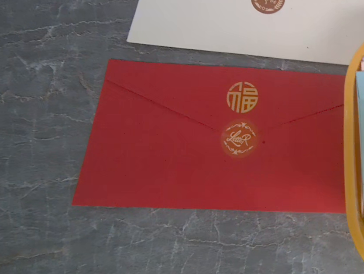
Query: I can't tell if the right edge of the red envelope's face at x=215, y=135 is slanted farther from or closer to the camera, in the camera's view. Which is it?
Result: closer
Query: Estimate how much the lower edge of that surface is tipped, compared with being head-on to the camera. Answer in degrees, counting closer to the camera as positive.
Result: 12
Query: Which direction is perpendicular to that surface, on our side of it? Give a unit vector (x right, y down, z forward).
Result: (-0.44, -0.19, -0.87)
